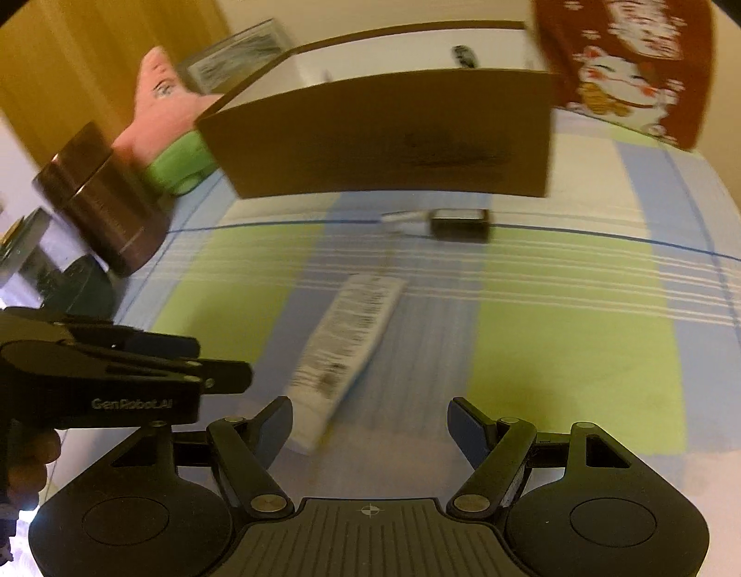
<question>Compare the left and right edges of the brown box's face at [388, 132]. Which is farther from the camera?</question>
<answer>The left edge</answer>
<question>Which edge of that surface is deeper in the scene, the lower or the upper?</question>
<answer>The lower edge</answer>
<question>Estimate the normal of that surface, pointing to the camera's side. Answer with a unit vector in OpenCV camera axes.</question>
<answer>x=-0.27, y=0.82, z=-0.51</answer>
